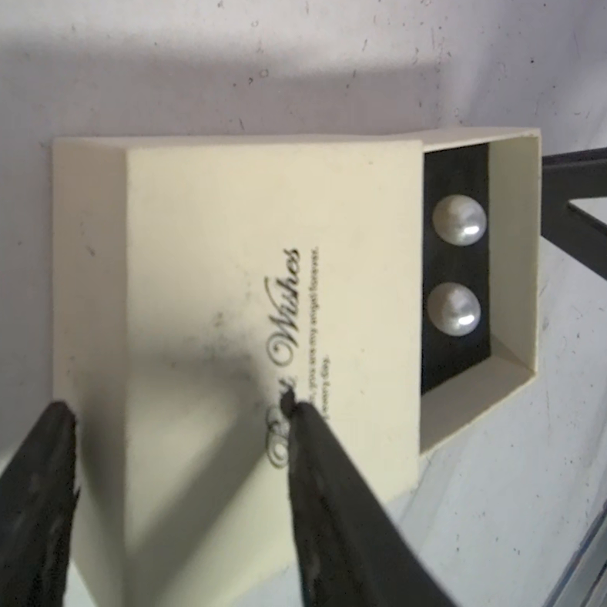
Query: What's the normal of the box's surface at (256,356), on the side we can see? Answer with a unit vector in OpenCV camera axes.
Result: [0.68, 0.24, -0.69]
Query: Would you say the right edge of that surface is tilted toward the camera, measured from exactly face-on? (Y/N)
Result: N
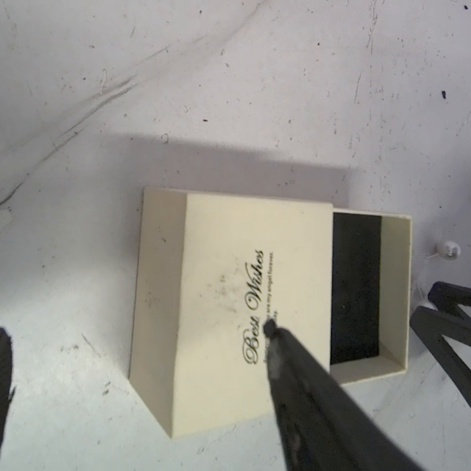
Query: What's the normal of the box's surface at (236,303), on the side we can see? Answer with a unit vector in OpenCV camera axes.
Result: [0.62, 0.14, -0.77]
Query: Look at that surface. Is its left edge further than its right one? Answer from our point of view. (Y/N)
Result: N
